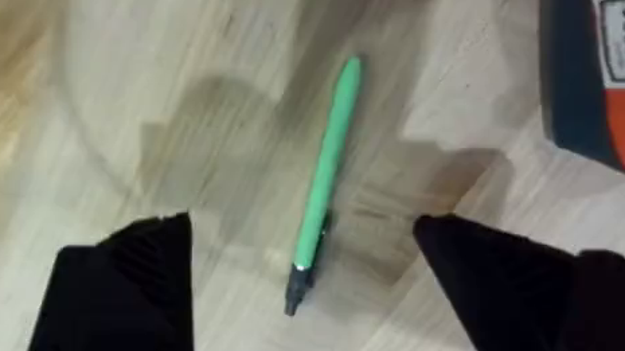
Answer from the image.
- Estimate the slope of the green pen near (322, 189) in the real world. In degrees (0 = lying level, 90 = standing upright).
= 2°
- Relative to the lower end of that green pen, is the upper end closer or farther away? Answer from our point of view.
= Closer
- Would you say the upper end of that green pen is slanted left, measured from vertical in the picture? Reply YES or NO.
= NO
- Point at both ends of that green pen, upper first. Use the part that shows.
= (354, 57) and (290, 316)
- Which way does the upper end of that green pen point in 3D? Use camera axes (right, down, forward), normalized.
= (0.22, -0.94, -0.26)
